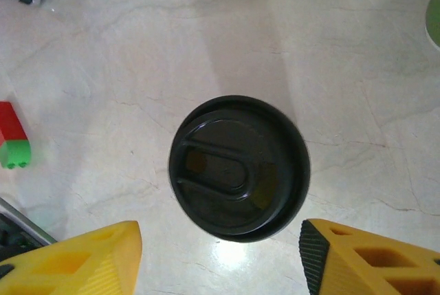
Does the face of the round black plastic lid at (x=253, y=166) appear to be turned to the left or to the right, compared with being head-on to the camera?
Left
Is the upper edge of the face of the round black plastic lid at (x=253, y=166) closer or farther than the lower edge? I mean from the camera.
Closer
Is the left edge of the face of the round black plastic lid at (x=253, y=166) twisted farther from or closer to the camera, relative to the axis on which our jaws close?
Farther
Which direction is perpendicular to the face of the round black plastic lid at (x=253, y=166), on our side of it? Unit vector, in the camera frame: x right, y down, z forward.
x=-0.38, y=0.09, z=-0.92
